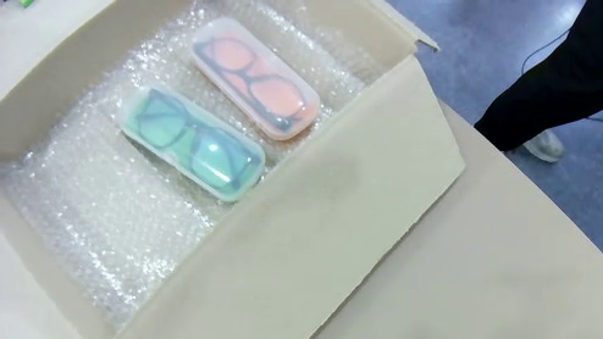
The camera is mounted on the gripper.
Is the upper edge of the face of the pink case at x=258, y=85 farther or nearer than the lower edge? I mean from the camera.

farther

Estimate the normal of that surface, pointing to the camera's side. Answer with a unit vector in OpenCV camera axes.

[0.00, -0.43, -0.90]

